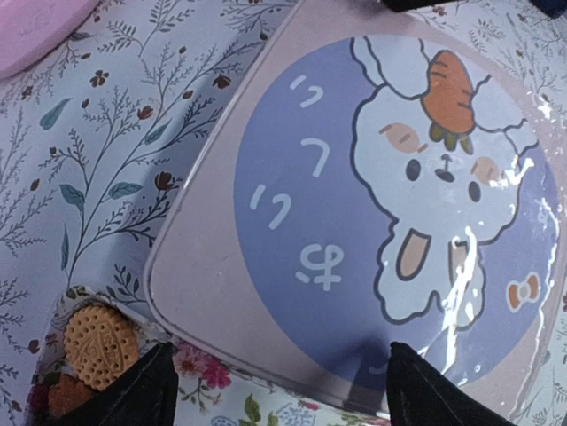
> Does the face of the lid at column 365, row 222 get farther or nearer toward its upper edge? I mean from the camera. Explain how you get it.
Normal (right, down, forward): x=0.10, y=-0.22, z=-0.97
Result: Farther.
